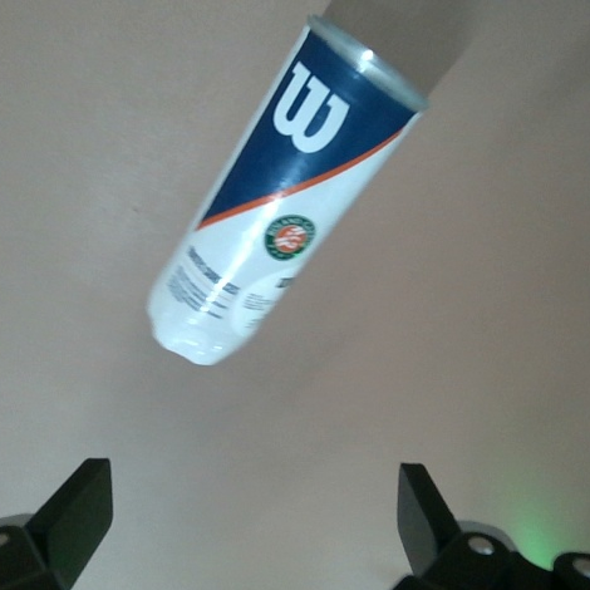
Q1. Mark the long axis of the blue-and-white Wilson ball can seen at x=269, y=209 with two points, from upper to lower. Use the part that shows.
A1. x=368, y=49 and x=180, y=356

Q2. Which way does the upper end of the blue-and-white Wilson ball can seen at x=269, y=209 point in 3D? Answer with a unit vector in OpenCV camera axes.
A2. [0.52, -0.71, -0.48]

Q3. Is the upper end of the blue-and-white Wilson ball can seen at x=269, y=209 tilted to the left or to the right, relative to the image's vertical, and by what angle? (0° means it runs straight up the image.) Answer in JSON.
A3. {"direction": "right", "degrees": 32}

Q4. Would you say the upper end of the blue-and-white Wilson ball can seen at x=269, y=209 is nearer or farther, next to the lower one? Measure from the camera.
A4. nearer

